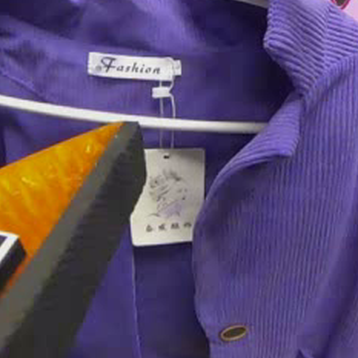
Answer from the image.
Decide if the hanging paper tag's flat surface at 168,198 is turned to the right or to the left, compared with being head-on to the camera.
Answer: To the right
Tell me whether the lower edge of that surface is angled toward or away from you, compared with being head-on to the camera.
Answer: Away from me
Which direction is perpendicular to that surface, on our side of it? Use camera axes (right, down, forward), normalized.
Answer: x=0.21, y=0.50, z=-0.84
